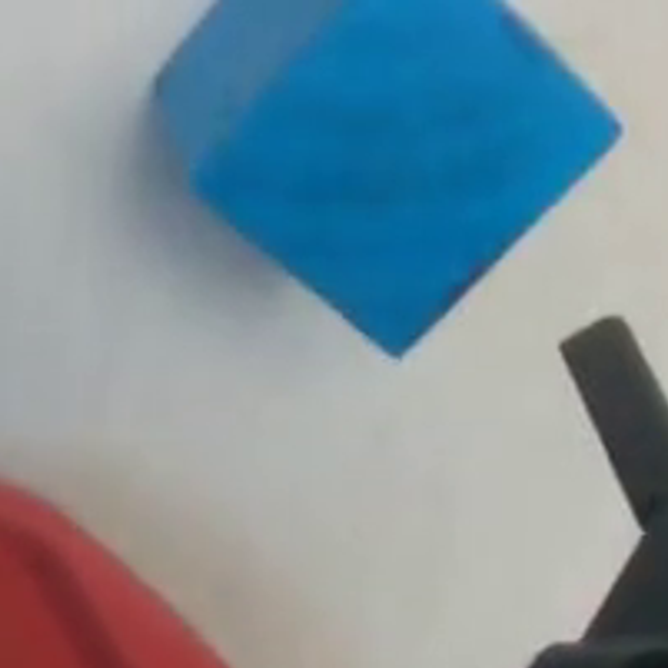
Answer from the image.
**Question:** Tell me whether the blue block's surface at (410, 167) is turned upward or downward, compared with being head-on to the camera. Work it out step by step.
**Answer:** Normal (right, down, forward): x=0.12, y=0.43, z=-0.90
Result: down

